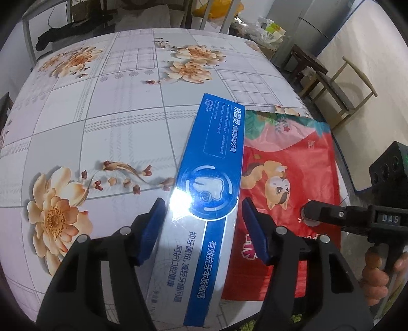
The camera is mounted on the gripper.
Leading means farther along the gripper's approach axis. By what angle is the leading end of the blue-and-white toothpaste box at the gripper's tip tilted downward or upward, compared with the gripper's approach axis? 43 degrees upward
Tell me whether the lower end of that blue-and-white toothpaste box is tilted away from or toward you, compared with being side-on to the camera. toward me
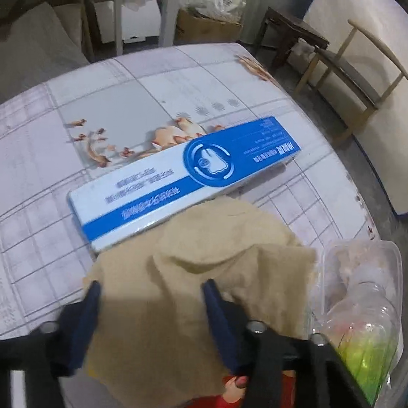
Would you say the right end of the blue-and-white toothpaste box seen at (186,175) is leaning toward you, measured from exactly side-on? no
